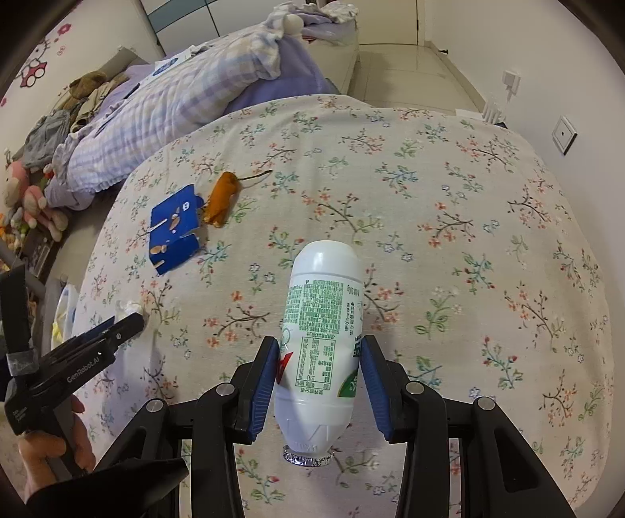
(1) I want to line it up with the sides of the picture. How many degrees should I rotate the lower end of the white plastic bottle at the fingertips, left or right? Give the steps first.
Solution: Ends: lower x=307, y=466; upper x=332, y=240
Result: turn it 6 degrees right
